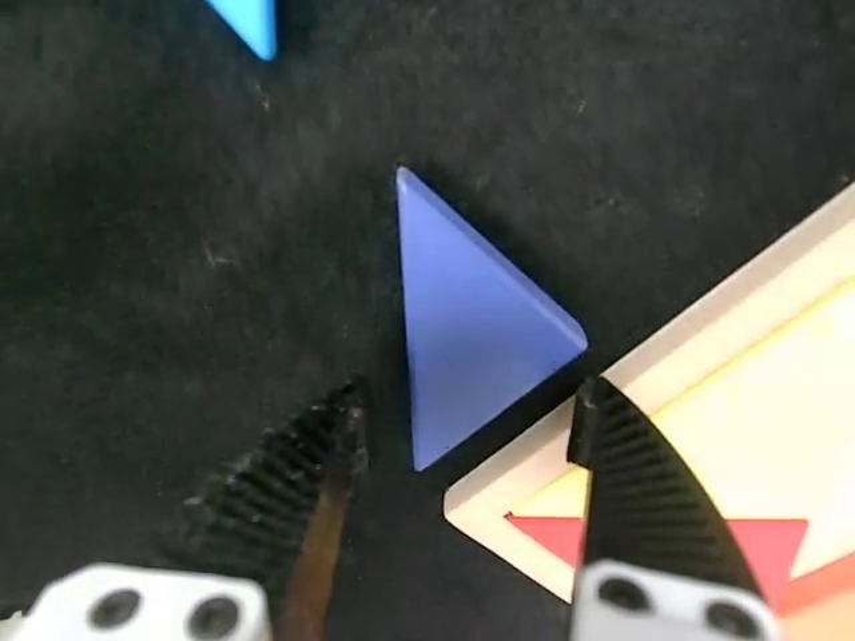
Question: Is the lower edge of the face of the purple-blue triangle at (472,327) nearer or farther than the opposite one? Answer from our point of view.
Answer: farther

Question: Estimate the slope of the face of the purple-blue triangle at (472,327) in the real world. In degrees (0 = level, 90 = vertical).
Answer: 3 degrees

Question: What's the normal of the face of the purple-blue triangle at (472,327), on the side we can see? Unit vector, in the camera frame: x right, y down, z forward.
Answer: x=-0.04, y=0.54, z=-0.84

